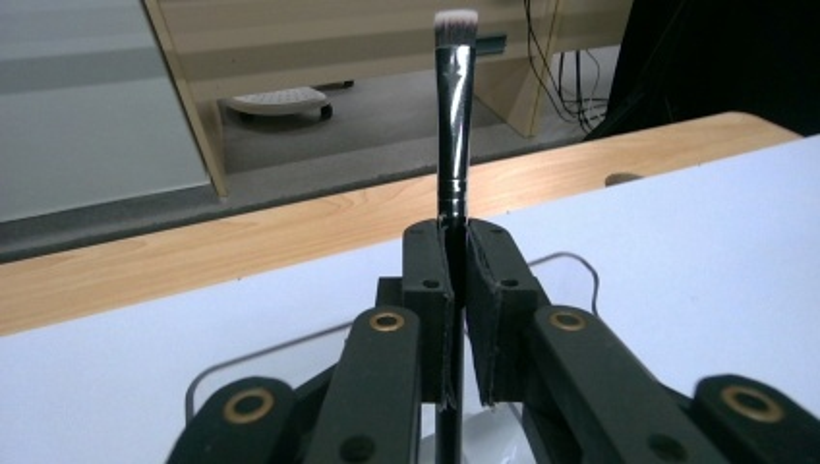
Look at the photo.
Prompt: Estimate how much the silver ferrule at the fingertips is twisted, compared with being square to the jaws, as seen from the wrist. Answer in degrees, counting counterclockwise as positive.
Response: -1

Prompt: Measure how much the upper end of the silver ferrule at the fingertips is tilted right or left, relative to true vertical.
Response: Left by 4°

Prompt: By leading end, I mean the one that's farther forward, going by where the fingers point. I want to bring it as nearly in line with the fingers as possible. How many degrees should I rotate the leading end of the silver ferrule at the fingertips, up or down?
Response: Turn it down by 75°

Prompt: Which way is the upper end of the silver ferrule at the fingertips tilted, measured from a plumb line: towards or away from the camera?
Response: Away from the camera

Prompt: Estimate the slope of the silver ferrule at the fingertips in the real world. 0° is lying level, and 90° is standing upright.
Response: 51°

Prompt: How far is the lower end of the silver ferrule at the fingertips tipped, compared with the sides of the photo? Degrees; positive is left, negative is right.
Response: 1

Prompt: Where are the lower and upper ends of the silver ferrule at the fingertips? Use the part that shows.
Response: [452, 225] and [455, 45]

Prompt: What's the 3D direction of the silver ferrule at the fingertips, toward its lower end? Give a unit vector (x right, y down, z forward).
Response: [-0.01, 1.00, 0.04]

